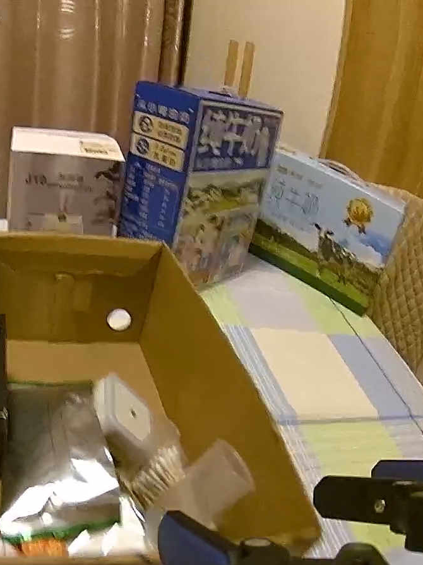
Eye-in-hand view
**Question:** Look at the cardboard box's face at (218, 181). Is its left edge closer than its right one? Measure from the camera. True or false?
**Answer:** true

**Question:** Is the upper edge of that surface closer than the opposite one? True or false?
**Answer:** true

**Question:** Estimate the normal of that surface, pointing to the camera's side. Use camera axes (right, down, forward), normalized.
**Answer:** [0.78, 0.46, -0.42]

